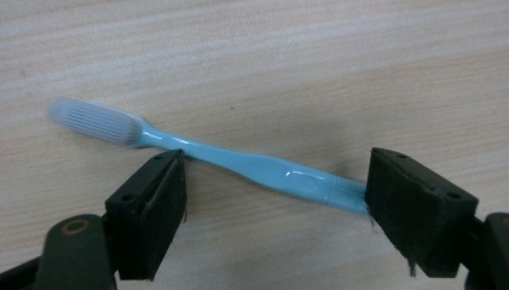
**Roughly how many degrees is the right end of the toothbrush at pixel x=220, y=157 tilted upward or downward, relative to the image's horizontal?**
16° down

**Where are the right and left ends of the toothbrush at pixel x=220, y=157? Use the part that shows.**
x=370, y=201 and x=49, y=106

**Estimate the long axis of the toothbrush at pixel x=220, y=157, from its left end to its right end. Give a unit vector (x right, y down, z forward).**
x=0.95, y=0.29, z=0.12

